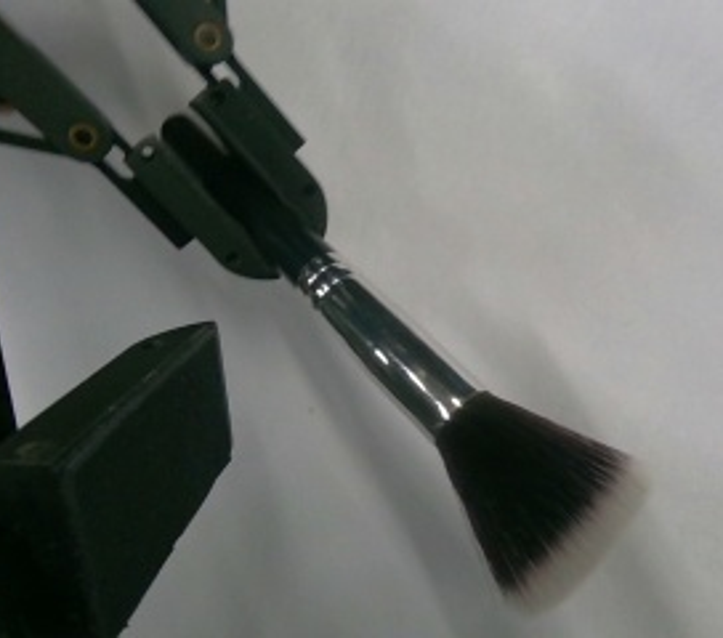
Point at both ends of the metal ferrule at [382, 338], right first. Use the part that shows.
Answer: [457, 411] and [306, 264]
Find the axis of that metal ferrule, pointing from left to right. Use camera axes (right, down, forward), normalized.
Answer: (0.60, 0.59, -0.54)
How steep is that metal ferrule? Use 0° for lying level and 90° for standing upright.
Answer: 10 degrees
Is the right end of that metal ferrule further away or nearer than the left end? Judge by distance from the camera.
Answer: nearer
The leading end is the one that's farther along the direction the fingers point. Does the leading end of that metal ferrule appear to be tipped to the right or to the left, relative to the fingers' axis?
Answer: left
